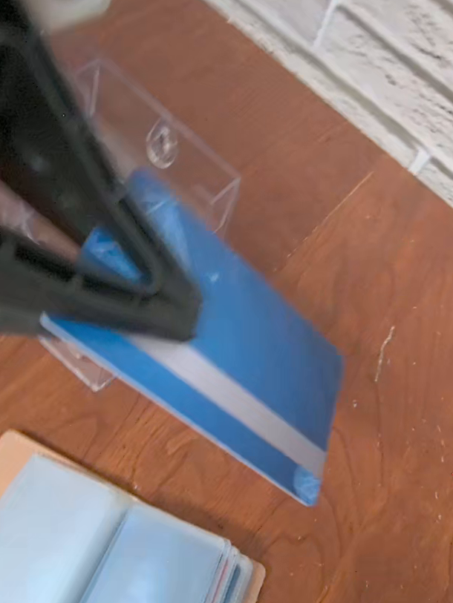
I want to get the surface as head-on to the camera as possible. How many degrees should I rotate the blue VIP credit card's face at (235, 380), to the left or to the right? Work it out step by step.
Normal (right, down, forward): x=0.56, y=-0.45, z=-0.69
Result: Turn it left by 38 deg.

